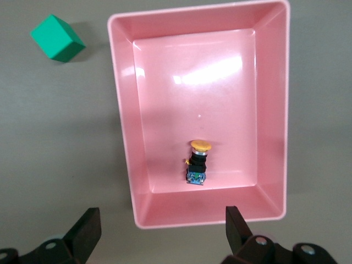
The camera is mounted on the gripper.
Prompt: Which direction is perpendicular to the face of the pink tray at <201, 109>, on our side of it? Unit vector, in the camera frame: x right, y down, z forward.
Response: x=-0.02, y=0.21, z=-0.98

